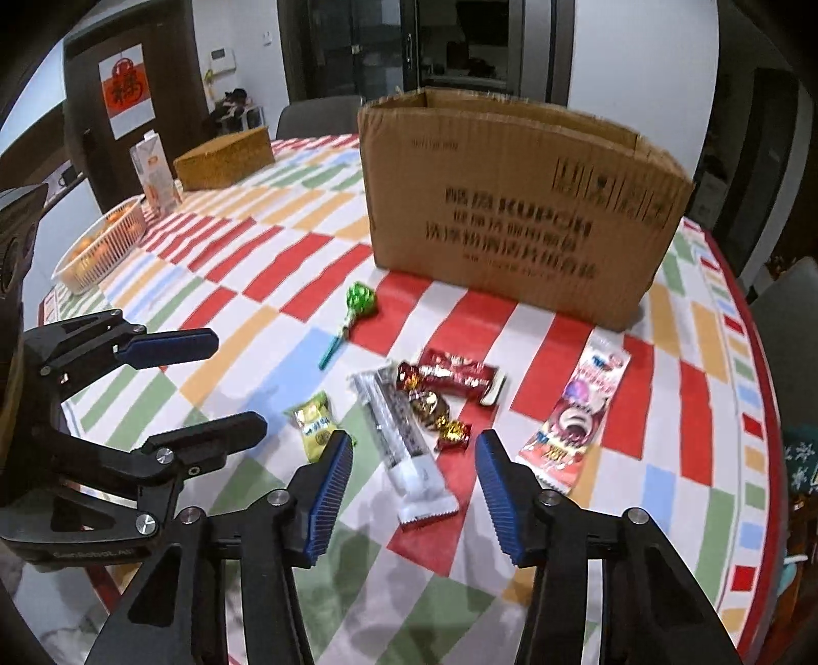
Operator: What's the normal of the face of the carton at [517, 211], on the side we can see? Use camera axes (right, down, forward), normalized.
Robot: [-0.38, 0.73, -0.56]
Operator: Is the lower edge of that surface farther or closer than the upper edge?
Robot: farther
